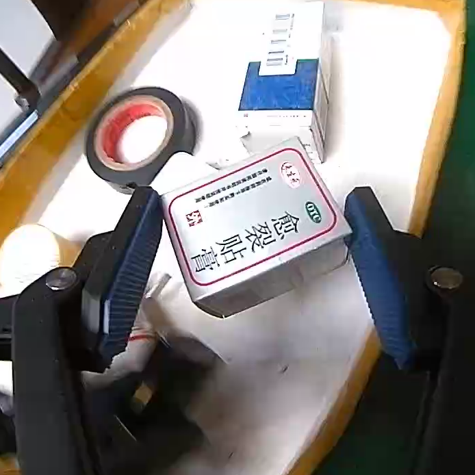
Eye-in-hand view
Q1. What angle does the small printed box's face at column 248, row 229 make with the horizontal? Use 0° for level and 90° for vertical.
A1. 8 degrees

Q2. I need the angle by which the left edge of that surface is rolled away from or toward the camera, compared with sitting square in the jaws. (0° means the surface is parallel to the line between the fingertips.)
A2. away by 8 degrees

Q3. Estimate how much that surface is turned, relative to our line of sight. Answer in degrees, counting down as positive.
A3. -24

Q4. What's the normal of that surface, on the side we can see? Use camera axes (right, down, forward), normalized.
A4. [-0.17, -0.39, -0.90]

